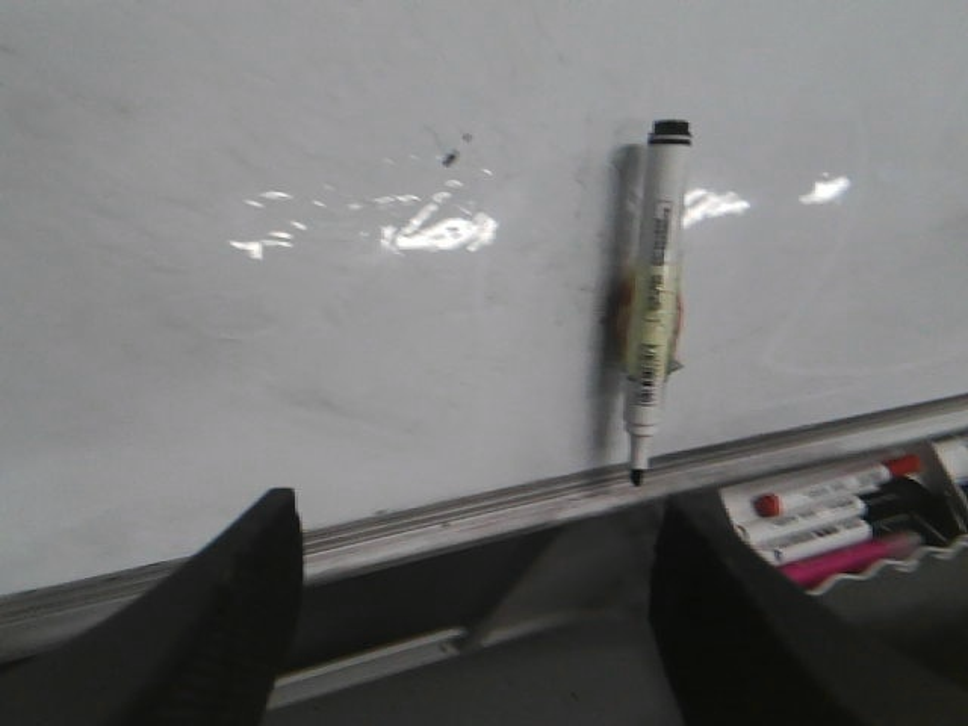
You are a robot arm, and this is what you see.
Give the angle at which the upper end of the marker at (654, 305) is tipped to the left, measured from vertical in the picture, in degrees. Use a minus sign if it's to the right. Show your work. Ends: upper (673, 120); lower (637, 484)
Result: -6
